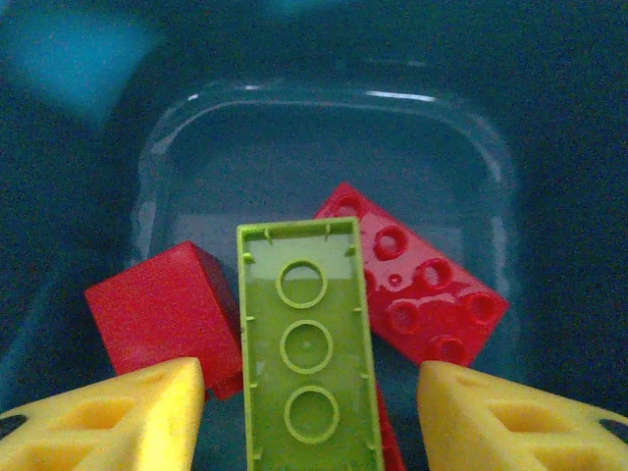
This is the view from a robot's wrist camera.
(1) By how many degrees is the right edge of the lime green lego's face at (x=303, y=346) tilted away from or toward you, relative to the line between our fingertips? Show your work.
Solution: Normal (right, down, forward): (0.02, -0.22, -0.98)
Line between the fingertips: (1.00, 0.01, 0.01)
Result: Away from me by 1 degree
